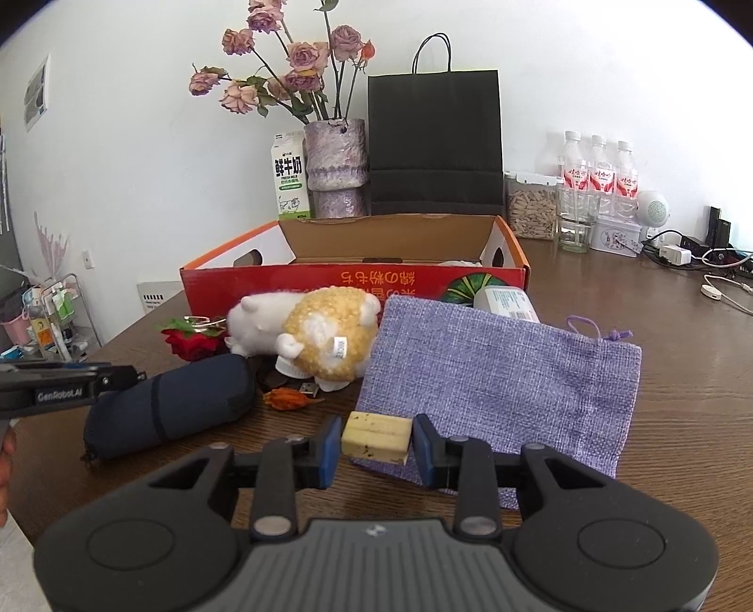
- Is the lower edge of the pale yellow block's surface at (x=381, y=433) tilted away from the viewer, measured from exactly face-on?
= No.
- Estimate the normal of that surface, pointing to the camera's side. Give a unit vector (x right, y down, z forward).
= [-0.09, -0.87, -0.48]
